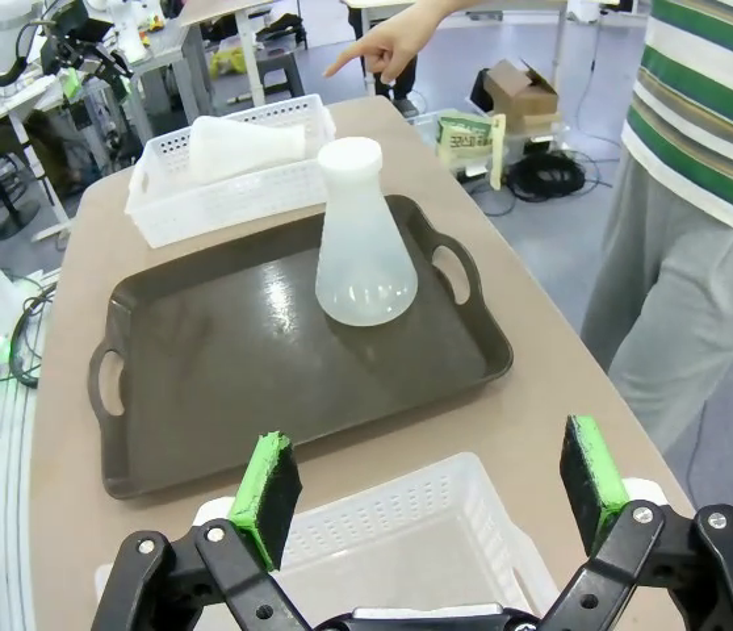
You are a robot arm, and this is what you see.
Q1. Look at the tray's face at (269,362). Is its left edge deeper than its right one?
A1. yes

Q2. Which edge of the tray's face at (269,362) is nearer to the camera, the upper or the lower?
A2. lower

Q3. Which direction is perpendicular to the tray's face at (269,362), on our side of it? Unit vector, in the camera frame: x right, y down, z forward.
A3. (-0.12, -0.64, -0.76)

